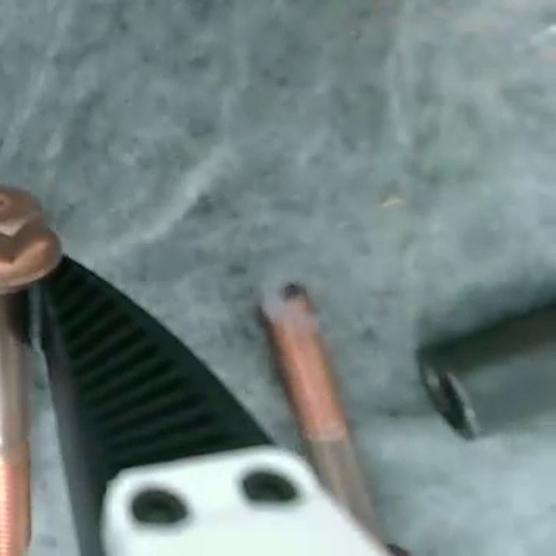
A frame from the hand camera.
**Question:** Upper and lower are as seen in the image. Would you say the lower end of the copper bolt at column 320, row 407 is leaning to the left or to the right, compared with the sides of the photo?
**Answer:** Right.

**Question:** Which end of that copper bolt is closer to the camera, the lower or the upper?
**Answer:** Upper.

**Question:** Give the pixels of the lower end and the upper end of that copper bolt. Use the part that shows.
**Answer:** column 363, row 542 and column 281, row 286

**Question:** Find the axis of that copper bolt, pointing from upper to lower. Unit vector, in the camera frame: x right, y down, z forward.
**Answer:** x=0.26, y=0.90, z=0.35

